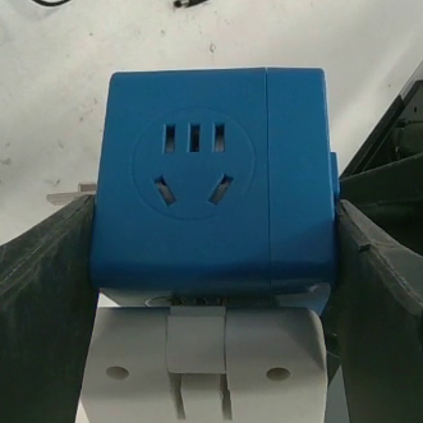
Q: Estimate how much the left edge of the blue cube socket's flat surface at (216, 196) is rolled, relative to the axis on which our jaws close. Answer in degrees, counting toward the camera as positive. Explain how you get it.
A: Normal (right, down, forward): [-0.09, -0.31, -0.95]
Line between the fingertips: [1.00, 0.01, -0.05]
Result: -3
